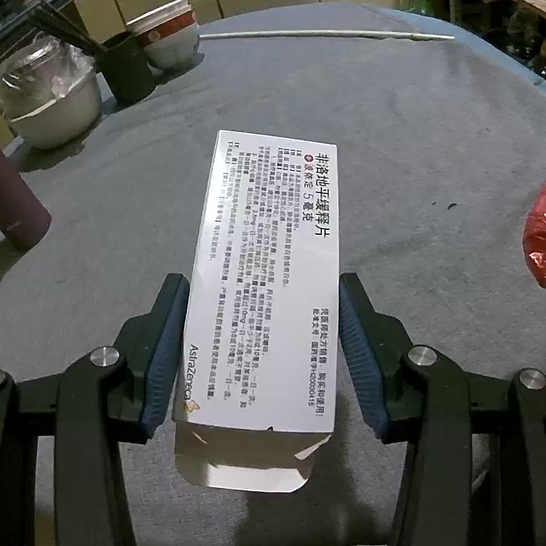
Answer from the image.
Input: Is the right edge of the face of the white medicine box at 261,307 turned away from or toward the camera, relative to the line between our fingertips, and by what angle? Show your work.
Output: Normal (right, down, forward): x=0.13, y=-0.32, z=-0.94
Line between the fingertips: x=1.00, y=0.00, z=0.05
Result: 5° away
